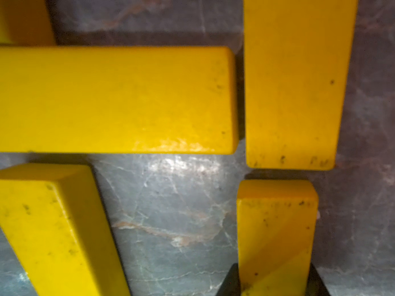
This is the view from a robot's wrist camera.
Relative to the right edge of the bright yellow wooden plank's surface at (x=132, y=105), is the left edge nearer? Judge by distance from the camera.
no
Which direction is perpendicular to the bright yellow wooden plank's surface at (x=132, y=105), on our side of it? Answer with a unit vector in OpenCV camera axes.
[-0.34, 0.26, -0.90]
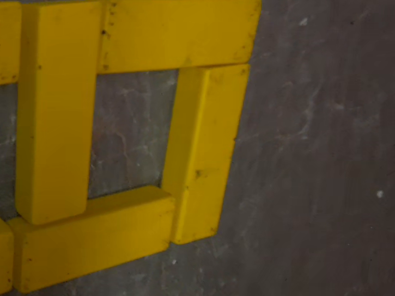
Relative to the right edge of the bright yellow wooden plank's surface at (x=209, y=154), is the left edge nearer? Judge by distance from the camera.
yes
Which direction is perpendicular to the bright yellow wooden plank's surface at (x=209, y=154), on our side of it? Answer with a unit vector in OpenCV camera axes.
[0.80, 0.31, -0.51]
